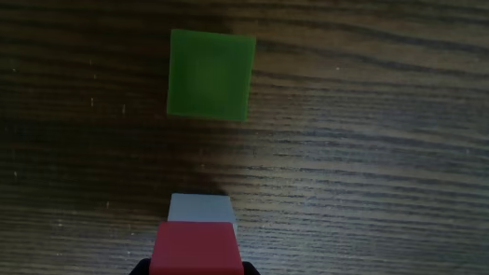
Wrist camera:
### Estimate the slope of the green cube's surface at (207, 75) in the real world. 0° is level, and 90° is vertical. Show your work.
Normal (right, down, forward): x=0.17, y=0.20, z=-0.97
Up: x=0.17, y=0.20, z=-0.97
Result: 0 deg

